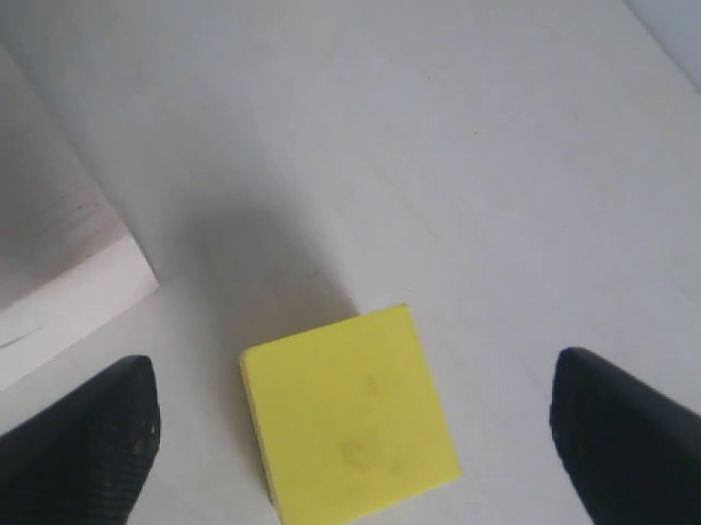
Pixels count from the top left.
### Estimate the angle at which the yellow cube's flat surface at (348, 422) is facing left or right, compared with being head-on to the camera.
11 degrees right

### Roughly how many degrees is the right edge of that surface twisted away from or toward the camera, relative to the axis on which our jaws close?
10 degrees away

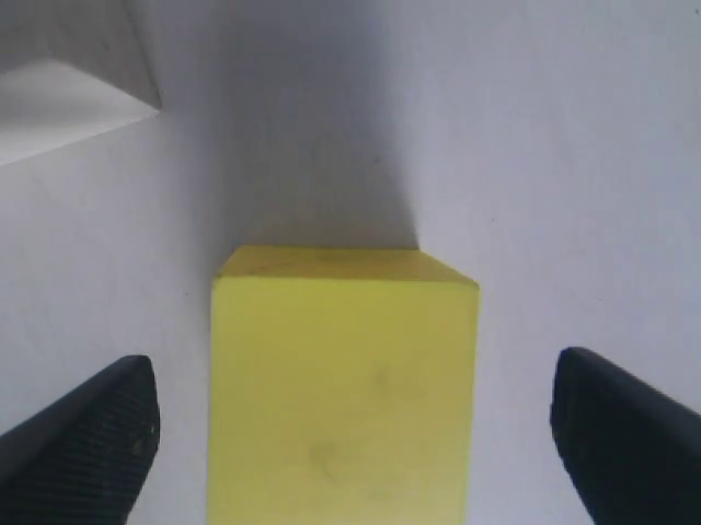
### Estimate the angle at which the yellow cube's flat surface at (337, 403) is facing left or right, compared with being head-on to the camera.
5 degrees right

